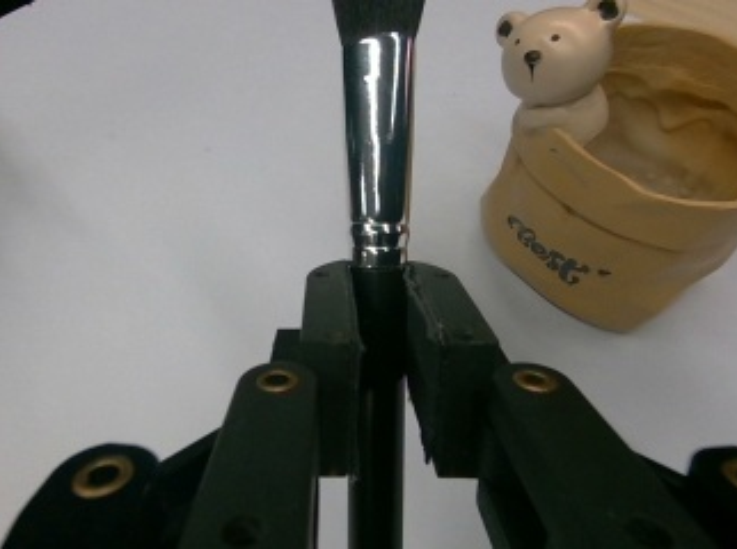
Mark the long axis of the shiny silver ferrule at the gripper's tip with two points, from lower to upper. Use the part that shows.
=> x=381, y=266 and x=374, y=33
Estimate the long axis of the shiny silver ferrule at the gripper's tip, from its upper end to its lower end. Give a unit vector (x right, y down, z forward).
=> (0.03, 0.99, 0.14)
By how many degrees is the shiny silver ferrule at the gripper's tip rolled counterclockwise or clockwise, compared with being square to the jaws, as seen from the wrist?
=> counterclockwise by 3°
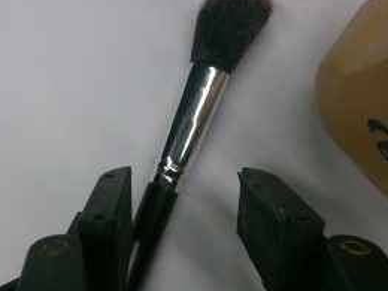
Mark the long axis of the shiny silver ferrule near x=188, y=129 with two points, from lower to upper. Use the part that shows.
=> x=165, y=188 and x=212, y=66
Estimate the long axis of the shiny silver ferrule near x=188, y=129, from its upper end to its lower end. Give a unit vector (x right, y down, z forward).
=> (-0.36, 0.92, -0.13)
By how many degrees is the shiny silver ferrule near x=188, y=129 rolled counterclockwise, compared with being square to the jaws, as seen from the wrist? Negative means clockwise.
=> -22
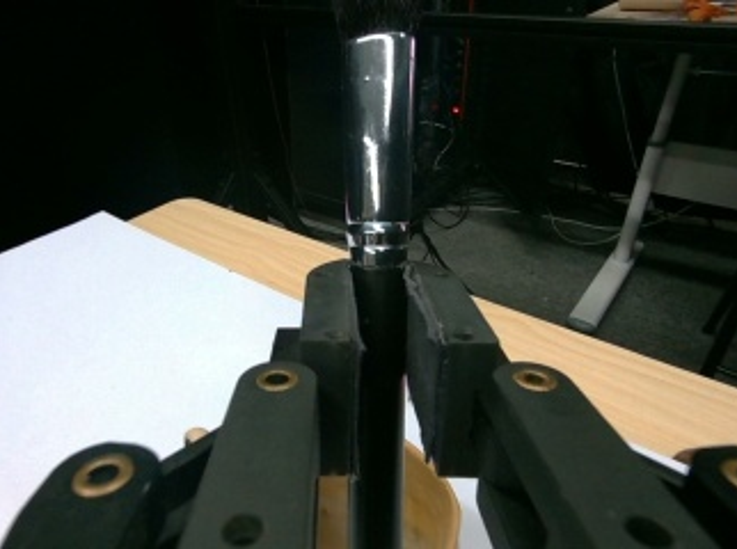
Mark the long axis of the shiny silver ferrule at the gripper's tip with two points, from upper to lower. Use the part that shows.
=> x=380, y=34 and x=378, y=266
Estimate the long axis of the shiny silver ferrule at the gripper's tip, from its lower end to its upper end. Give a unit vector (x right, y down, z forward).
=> (0.01, -0.97, -0.25)
